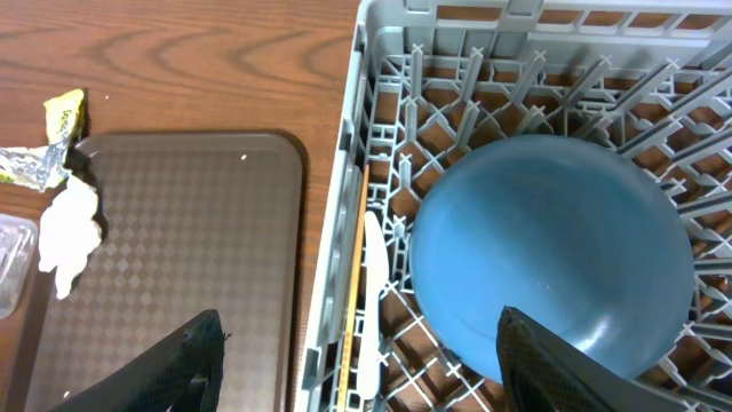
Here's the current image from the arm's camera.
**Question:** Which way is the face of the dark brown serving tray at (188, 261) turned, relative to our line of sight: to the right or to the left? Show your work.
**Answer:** Normal (right, down, forward): [-0.10, -0.23, -0.97]
Result: to the left

